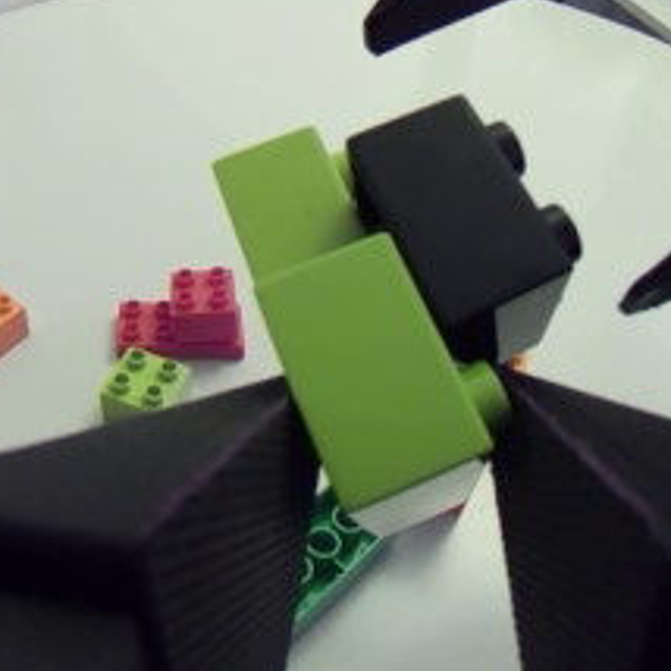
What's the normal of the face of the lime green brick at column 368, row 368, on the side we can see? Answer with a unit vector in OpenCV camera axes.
(-0.16, -0.25, -0.95)
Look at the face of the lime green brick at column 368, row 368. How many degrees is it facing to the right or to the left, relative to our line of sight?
to the left by 7°
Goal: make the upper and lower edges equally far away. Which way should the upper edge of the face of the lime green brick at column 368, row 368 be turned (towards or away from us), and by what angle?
turn it towards us by 12°
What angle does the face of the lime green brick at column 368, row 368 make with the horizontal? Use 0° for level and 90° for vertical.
35°
